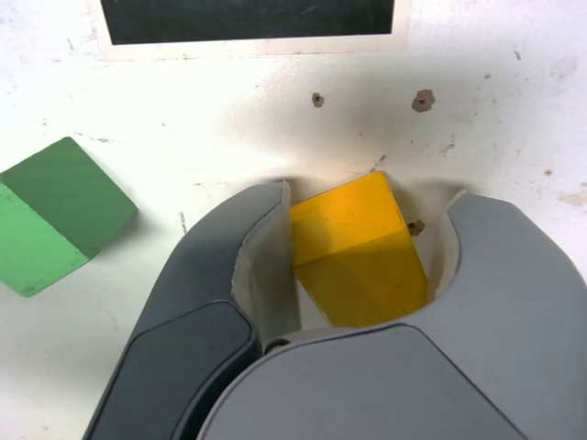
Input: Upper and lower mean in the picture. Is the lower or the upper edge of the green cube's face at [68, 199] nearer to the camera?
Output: the lower edge
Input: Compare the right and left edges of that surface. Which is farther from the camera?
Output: the right edge
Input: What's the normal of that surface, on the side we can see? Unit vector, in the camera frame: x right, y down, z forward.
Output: x=0.84, y=-0.43, z=-0.33
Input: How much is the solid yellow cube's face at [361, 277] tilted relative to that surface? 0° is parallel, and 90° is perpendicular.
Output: 85 deg
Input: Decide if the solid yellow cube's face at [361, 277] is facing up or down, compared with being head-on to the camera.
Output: down
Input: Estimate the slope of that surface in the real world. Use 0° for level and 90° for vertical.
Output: 8 deg
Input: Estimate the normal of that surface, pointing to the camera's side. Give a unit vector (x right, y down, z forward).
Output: x=-0.05, y=0.40, z=-0.92
